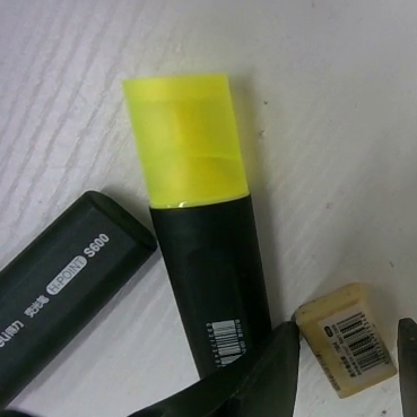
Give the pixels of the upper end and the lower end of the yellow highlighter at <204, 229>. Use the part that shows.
<172, 76> and <234, 369>
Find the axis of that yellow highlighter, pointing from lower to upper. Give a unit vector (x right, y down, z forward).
[-0.17, -0.97, -0.19]
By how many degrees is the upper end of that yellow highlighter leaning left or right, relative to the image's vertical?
12 degrees left
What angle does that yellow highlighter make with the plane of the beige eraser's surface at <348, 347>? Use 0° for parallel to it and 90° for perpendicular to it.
1 degree
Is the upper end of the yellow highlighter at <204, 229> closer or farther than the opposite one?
Closer
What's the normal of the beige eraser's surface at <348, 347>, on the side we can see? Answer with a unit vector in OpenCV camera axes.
[-0.18, 0.21, -0.96]
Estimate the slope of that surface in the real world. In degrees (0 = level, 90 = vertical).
1 degree
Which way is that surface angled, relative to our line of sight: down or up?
Down
